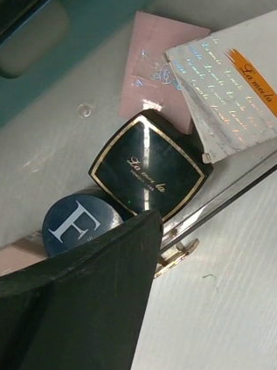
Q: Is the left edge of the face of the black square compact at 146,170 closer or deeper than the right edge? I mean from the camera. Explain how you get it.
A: Normal (right, down, forward): x=-0.38, y=0.33, z=-0.86
Result: deeper
